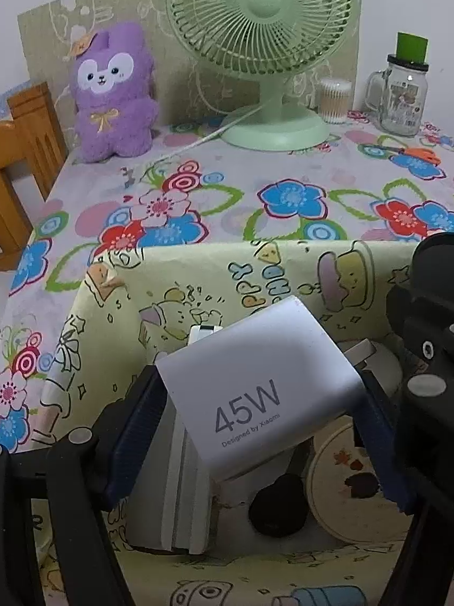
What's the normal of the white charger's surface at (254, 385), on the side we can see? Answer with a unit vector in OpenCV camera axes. [-0.08, -0.55, -0.83]
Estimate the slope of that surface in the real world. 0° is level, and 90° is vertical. 5 degrees
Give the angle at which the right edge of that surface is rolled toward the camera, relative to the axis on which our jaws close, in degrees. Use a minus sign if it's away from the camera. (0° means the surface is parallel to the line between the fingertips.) 1
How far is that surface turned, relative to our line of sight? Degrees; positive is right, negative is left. 0
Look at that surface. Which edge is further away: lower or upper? the upper edge
